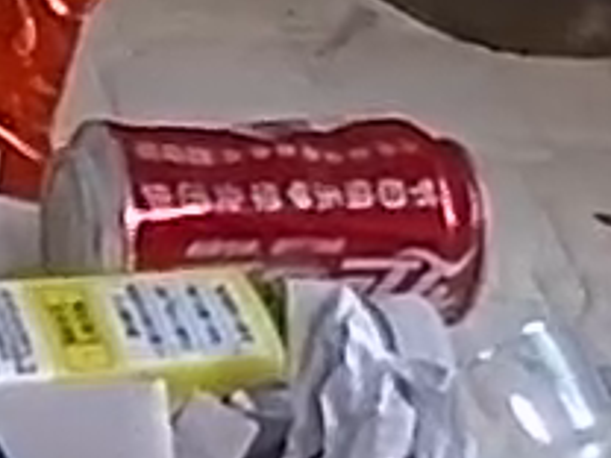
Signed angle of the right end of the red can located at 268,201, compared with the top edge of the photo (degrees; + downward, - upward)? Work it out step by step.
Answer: Ends: right 489,210; left 45,191
Result: 2
